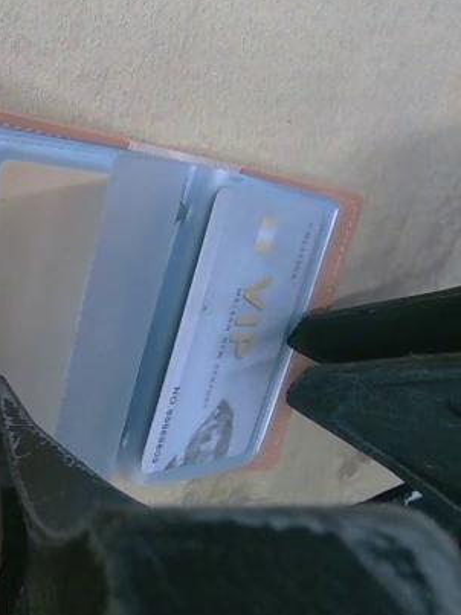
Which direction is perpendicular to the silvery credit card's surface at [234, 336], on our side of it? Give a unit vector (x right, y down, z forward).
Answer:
x=0.76, y=0.32, z=-0.57
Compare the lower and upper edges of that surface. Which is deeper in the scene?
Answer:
lower
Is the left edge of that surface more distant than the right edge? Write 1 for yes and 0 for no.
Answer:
0
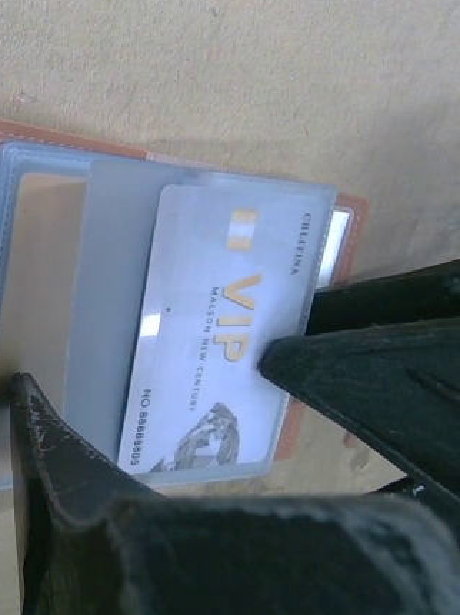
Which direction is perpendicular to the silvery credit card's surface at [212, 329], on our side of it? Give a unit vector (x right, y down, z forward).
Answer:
x=0.64, y=0.29, z=-0.71
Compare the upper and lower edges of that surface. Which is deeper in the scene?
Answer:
lower
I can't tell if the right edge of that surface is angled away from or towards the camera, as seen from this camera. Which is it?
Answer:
away
